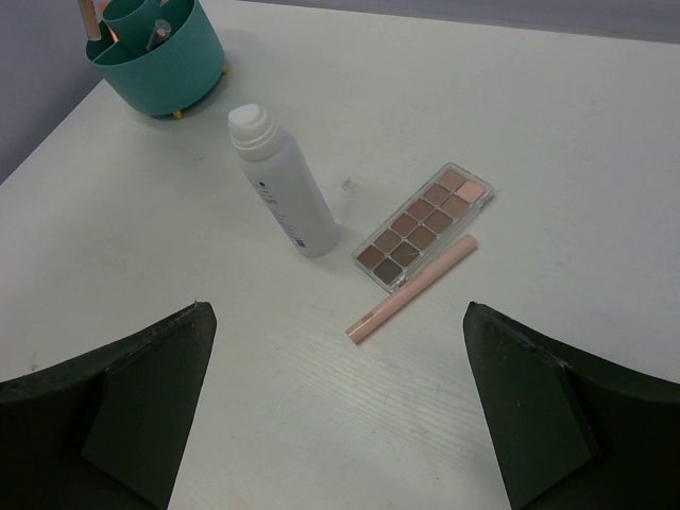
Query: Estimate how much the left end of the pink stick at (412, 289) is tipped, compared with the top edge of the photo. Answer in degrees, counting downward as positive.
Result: 39
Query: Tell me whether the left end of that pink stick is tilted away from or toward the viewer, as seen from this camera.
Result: Toward.
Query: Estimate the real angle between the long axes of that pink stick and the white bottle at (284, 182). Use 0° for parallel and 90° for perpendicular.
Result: 90°.
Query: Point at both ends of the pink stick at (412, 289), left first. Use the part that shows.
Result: (350, 339) and (475, 238)
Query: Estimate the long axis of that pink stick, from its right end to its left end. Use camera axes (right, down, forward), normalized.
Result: x=-0.78, y=0.61, z=-0.13
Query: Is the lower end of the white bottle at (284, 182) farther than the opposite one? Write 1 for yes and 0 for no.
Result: 1
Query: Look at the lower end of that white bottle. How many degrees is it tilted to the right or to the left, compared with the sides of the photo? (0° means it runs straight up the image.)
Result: 30° right.
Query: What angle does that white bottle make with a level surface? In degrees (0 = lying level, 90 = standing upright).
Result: 87°.
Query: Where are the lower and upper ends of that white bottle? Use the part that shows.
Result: (325, 253) and (239, 106)
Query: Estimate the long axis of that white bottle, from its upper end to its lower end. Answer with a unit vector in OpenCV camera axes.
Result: x=0.27, y=0.51, z=0.81
